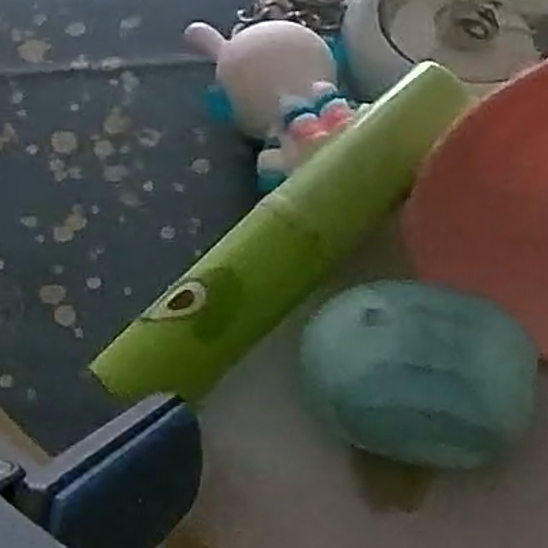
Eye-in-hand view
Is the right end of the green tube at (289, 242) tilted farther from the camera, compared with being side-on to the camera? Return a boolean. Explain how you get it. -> Ends: right (457, 78); left (125, 408)
Axis, left to right (right, down, forward): [0.70, -0.69, 0.20]
Result: true
